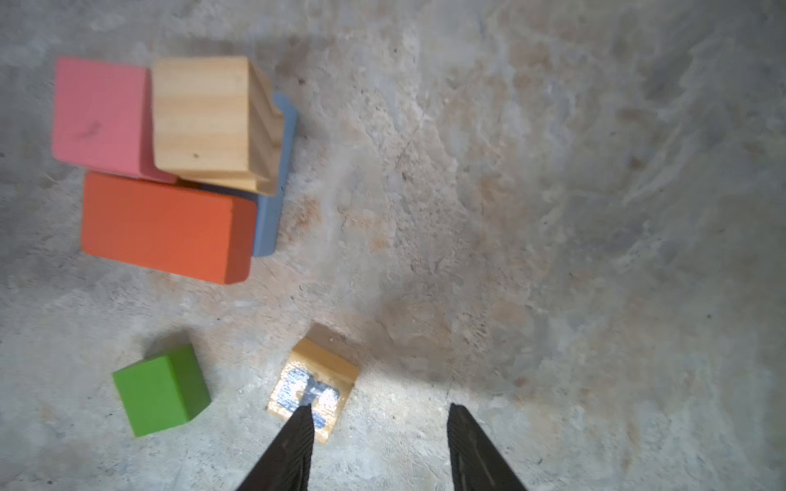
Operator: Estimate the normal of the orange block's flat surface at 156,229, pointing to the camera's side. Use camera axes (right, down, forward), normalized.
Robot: (-0.08, 0.05, -1.00)
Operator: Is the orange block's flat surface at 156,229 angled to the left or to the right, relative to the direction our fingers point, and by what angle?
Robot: 8 degrees left
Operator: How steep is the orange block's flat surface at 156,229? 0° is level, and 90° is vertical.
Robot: 1 degree
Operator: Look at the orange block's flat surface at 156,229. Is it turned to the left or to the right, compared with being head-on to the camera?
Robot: Left
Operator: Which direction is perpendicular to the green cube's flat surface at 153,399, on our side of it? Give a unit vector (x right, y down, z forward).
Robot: (-0.05, 0.04, -1.00)
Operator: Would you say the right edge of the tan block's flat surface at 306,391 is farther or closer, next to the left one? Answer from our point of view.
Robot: Closer
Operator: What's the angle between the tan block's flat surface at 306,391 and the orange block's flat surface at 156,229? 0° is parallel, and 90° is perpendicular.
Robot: 2 degrees
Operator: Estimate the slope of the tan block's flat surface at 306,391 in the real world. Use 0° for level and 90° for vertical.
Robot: 2 degrees
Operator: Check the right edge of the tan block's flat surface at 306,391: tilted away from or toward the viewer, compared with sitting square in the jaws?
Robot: Toward
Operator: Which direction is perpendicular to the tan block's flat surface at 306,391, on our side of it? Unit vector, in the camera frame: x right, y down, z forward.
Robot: (-0.08, 0.01, -1.00)
